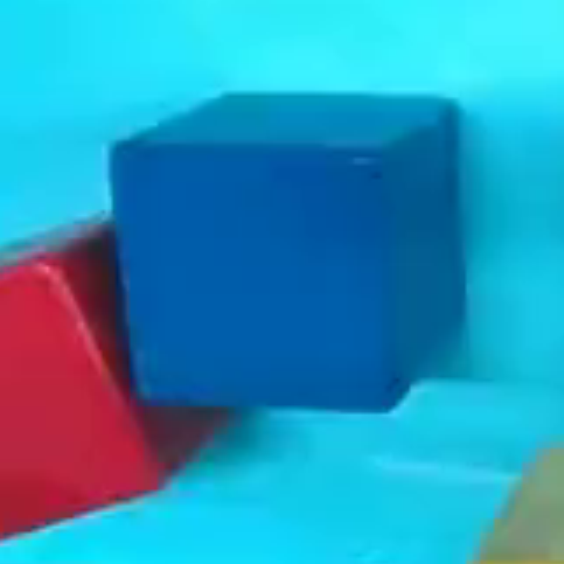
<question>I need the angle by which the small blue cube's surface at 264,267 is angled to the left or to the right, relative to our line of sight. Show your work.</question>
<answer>Normal (right, down, forward): [-0.36, 0.32, -0.88]
Result: 23° left</answer>
